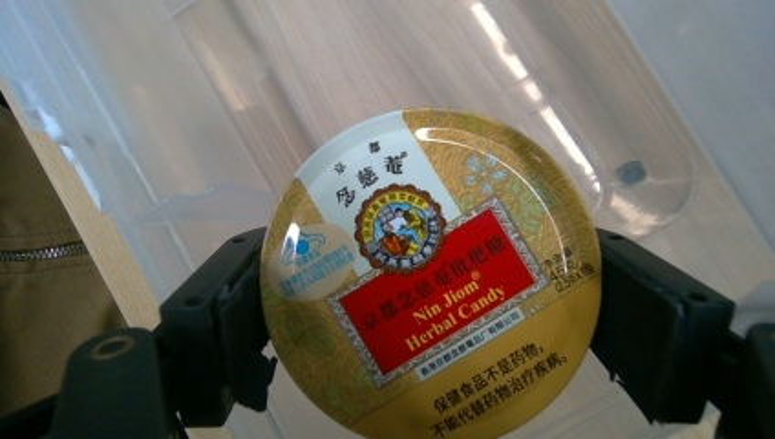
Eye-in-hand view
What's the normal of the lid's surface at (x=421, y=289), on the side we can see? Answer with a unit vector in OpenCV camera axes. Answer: x=-0.01, y=-0.01, z=-1.00
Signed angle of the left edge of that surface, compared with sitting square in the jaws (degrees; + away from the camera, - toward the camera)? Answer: 1
